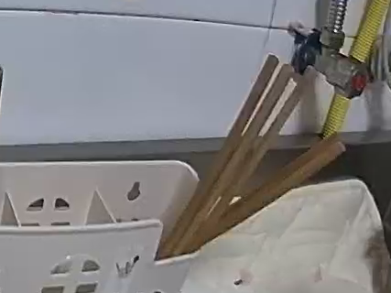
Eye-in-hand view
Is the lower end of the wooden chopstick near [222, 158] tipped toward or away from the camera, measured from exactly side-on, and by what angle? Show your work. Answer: Ends: lower [162, 258]; upper [274, 55]
Axis, upper to lower (right, down, forward): (-0.44, 0.81, 0.39)
Result: 24 degrees away from the camera
